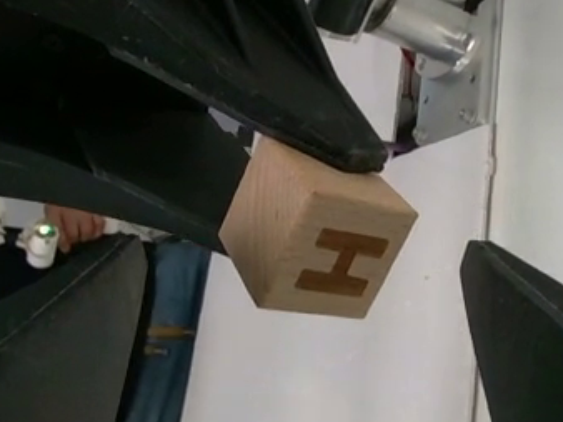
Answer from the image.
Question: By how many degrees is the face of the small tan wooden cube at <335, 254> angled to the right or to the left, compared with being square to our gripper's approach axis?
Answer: 19 deg to the right

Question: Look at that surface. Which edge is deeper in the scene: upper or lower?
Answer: the lower edge

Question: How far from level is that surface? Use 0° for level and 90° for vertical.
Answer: 87 deg

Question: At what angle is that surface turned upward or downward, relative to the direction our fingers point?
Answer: 23 deg upward

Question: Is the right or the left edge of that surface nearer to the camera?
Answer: the left edge

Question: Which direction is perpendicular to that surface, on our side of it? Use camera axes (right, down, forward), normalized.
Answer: [0.28, 0.48, -0.83]

